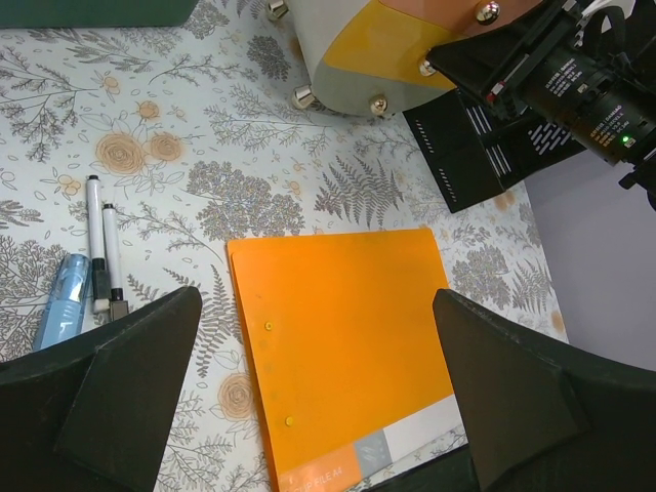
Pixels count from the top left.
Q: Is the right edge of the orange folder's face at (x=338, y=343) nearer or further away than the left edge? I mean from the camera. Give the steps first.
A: Normal (right, down, forward): x=0.58, y=-0.32, z=-0.75
Result: further away
